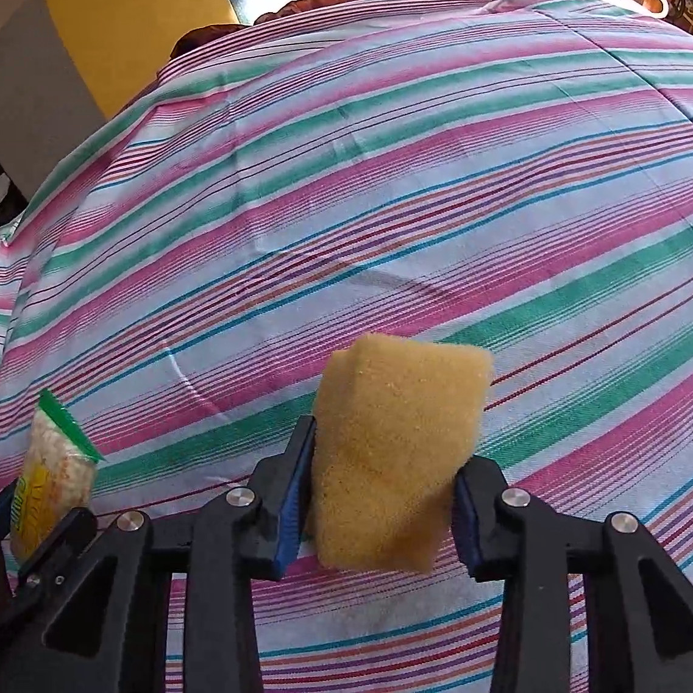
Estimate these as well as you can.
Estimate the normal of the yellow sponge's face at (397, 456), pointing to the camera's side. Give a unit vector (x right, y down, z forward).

x=-0.14, y=0.01, z=-0.99

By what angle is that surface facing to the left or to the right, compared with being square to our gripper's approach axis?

Left by 4 degrees

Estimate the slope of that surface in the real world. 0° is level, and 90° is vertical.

22 degrees

